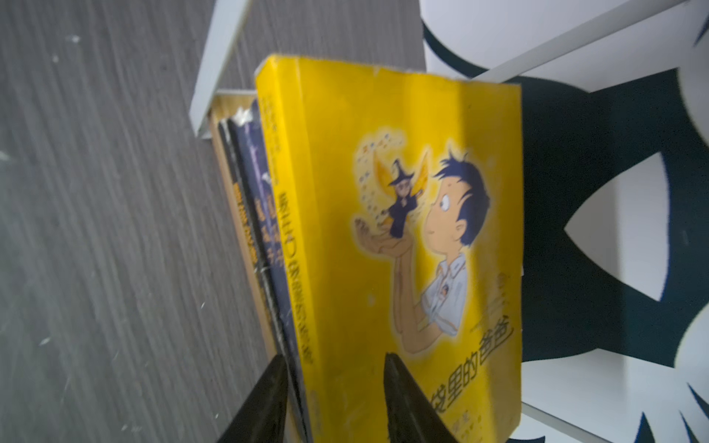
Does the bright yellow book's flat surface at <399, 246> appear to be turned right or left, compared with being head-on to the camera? right
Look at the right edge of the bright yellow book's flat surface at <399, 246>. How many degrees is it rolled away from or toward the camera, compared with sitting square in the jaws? 30° away from the camera
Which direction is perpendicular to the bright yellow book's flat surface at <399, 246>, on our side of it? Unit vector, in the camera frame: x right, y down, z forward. [0.56, 0.06, -0.83]
